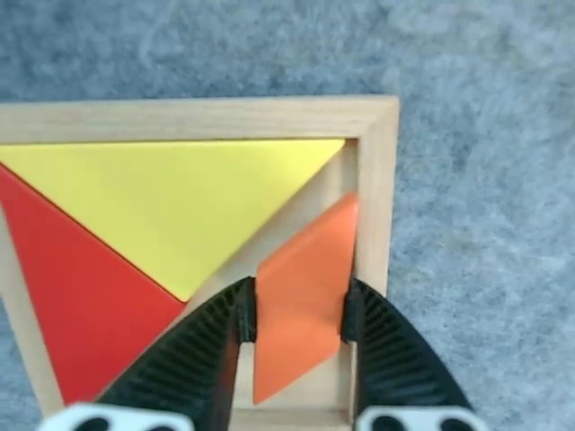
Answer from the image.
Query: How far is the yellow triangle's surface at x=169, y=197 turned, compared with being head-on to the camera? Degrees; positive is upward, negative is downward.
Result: -22
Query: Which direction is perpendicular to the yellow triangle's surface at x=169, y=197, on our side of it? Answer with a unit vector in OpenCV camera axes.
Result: x=-0.04, y=0.39, z=-0.92
